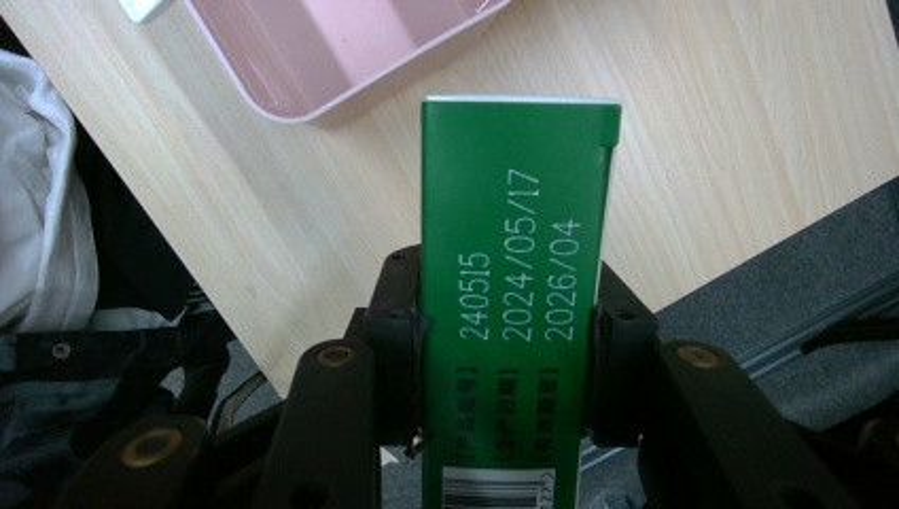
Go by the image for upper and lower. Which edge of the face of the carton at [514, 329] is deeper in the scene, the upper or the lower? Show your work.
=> Normal (right, down, forward): (-0.02, 0.23, -0.97)
Result: The lower edge.
